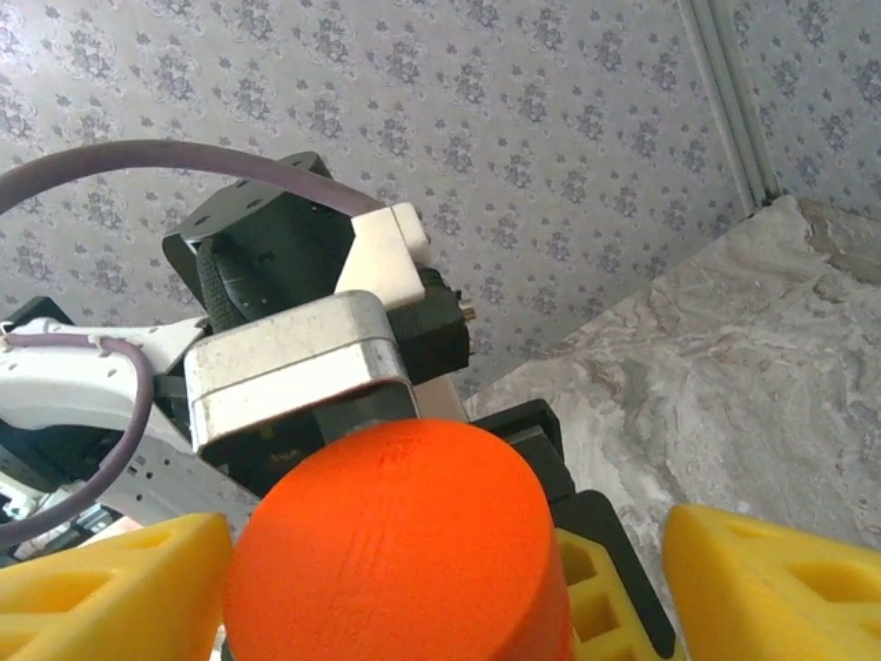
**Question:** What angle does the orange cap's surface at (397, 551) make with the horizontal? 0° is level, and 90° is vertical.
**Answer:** 23 deg.

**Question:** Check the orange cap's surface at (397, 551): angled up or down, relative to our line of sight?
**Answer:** Up.

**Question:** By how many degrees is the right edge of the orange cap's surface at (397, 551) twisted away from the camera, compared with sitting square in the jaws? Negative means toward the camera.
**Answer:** -8

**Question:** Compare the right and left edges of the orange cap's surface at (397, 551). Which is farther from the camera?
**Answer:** Left.

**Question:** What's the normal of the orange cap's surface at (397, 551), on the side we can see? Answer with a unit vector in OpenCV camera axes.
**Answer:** (-0.16, -0.78, -0.60)

